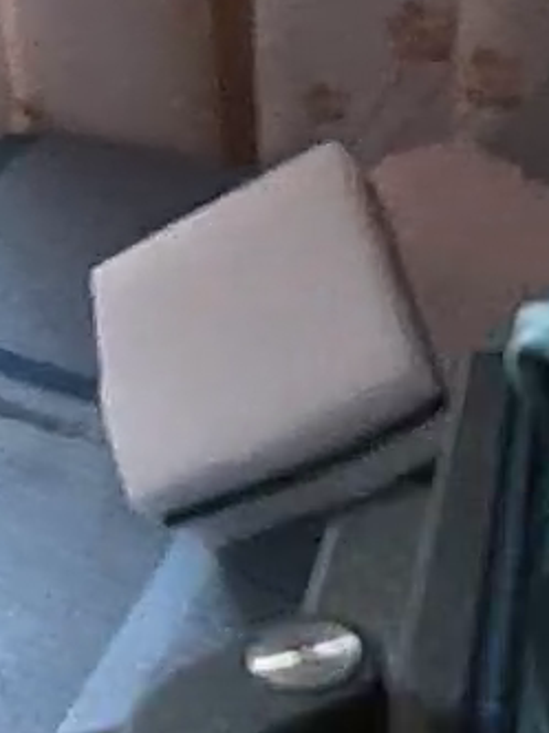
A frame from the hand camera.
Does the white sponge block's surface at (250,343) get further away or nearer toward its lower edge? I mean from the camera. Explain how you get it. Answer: Normal (right, down, forward): (-0.48, -0.39, -0.79)
Result: Nearer
